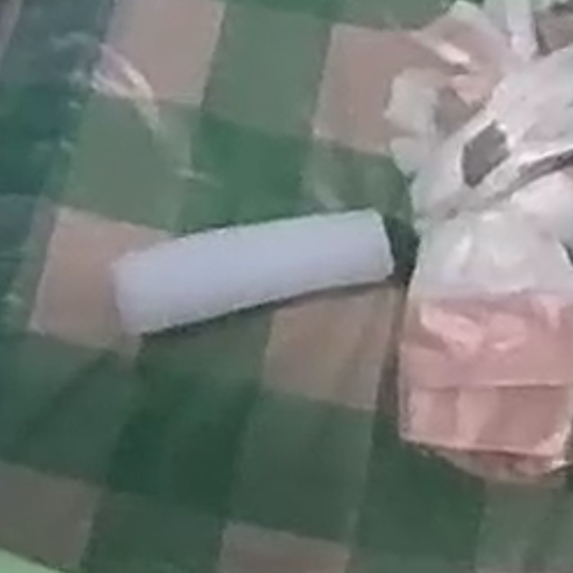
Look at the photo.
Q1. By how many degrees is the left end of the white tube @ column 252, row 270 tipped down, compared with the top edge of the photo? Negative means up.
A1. 13

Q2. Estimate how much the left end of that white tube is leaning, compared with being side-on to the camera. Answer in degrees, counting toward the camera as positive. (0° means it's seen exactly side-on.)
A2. 4

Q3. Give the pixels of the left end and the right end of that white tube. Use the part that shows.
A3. column 113, row 301 and column 392, row 236

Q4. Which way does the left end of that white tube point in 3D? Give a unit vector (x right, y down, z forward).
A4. x=-0.97, y=0.24, z=-0.08

